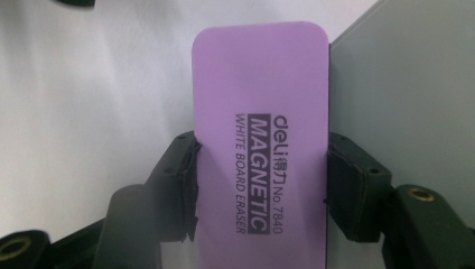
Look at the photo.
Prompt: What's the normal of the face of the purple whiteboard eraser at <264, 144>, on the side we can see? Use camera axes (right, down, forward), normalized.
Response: (-0.10, 0.06, -0.99)

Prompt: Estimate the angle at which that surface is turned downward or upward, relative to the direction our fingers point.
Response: Upward by 15°

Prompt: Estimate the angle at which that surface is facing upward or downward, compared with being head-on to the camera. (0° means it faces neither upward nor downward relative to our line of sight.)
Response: Downward by 6°

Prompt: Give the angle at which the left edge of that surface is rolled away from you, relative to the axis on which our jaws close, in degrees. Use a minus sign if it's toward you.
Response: 6

